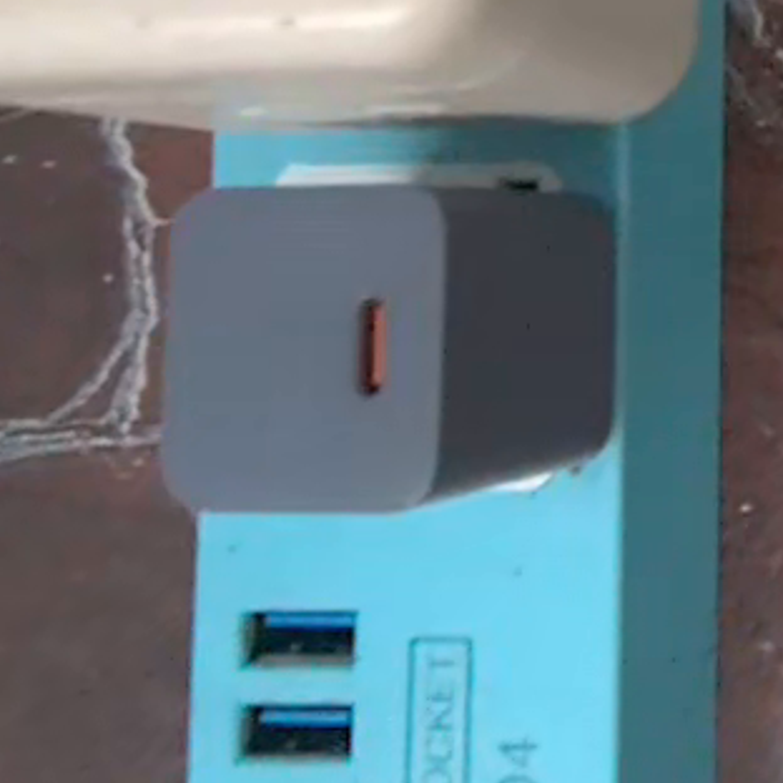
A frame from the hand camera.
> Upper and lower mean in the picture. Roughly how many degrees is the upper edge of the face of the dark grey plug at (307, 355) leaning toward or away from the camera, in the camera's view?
toward the camera by 4°
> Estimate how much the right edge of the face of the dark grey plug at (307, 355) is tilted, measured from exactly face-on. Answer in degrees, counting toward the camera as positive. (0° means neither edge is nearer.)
32
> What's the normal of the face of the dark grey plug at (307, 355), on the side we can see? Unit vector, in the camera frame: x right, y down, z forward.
[-0.49, 0.09, -0.87]
